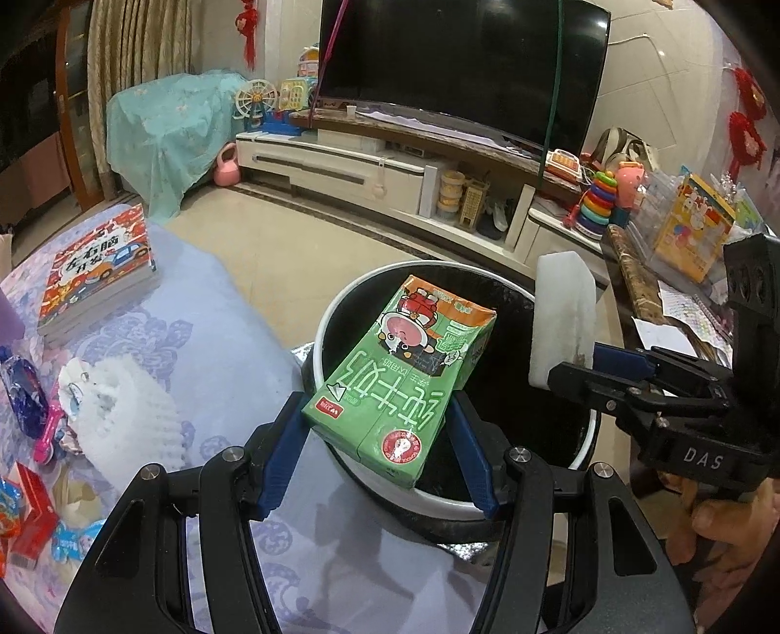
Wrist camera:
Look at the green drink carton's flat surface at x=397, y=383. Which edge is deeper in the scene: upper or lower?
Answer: the upper edge
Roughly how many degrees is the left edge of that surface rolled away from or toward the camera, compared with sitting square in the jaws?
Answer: 3 degrees away from the camera
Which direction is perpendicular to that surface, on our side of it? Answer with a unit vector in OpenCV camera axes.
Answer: (0.00, -0.63, -0.78)
